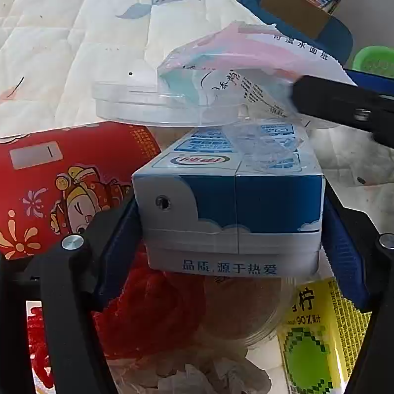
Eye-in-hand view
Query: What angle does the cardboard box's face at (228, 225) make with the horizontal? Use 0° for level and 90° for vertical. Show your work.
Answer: Normal (right, down, forward): x=-0.29, y=0.38, z=-0.88
Up: x=0.22, y=-0.31, z=-0.93
Result: 51°
